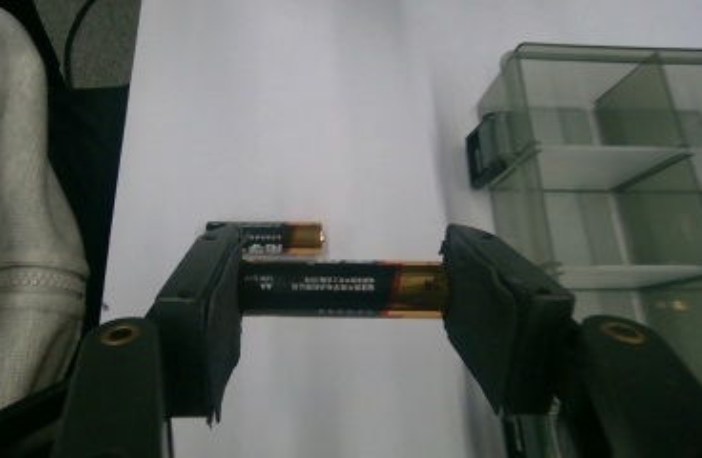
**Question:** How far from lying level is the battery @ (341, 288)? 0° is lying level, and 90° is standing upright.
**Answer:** 4 deg

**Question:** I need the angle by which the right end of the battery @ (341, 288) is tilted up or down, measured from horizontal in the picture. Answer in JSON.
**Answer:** {"direction": "down", "degrees": 2}

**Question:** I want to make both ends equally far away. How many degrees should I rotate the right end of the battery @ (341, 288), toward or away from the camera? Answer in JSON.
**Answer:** {"turn": "toward", "degrees": 4}

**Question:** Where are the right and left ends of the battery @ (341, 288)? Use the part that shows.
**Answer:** (447, 291) and (240, 285)

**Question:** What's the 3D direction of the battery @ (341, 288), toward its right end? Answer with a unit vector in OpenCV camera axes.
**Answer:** x=1.00, y=0.03, z=0.08

